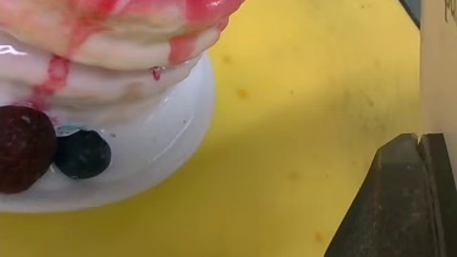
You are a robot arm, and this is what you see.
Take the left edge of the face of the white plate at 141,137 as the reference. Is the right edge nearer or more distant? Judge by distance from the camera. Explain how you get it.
Normal (right, down, forward): x=0.58, y=-0.43, z=-0.69
Result: more distant
